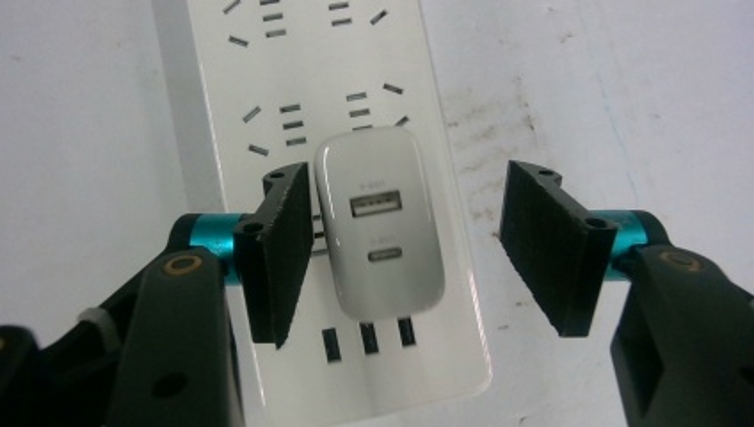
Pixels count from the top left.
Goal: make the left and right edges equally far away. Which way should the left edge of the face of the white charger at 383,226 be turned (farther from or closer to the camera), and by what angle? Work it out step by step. Normal (right, down, forward): x=0.05, y=-0.02, z=-1.00
Result: turn it farther from the camera by 4 deg
